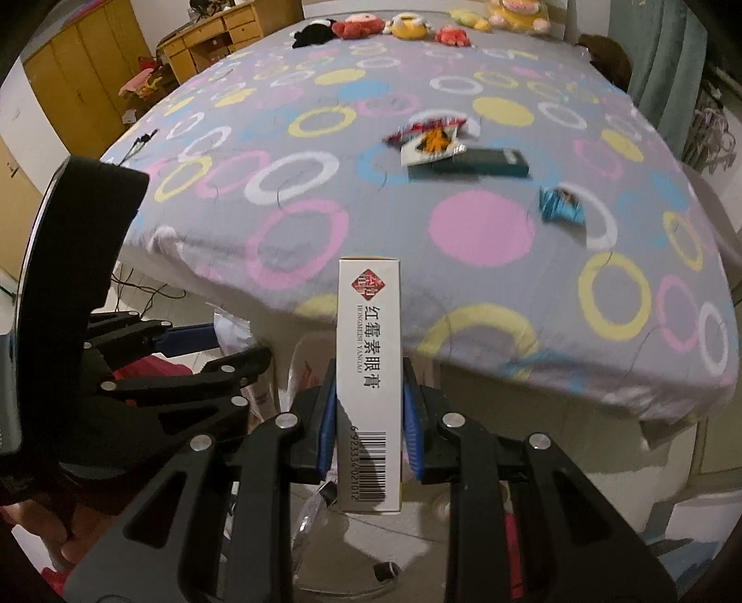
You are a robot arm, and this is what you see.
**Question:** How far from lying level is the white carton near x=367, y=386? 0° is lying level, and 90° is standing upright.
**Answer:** 12 degrees.

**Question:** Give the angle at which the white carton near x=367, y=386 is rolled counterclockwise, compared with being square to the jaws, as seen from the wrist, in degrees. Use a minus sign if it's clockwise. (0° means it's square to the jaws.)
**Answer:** 1

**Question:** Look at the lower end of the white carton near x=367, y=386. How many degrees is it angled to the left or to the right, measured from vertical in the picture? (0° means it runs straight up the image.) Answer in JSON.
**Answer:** {"direction": "right", "degrees": 1}

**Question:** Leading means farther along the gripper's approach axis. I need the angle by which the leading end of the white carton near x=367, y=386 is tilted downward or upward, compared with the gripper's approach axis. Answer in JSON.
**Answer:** {"direction": "up", "degrees": 60}

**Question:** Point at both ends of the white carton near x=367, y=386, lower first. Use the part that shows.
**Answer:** x=369, y=513 and x=366, y=258

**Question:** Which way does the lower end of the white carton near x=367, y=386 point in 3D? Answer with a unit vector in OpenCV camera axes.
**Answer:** [0.01, 0.97, -0.24]

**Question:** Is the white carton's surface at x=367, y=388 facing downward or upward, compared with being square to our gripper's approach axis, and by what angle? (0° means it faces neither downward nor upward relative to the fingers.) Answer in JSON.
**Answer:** {"direction": "up", "degrees": 29}

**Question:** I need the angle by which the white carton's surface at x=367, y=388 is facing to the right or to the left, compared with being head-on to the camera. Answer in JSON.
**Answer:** {"direction": "none", "degrees": 0}

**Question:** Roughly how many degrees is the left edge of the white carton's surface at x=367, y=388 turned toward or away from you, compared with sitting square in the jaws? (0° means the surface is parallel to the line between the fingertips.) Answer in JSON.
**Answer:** {"direction": "toward", "degrees": 1}

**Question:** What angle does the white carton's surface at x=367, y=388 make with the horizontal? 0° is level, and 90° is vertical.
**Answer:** 14 degrees.

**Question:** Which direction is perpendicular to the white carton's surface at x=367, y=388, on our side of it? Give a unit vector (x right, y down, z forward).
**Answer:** [0.02, -0.24, -0.97]

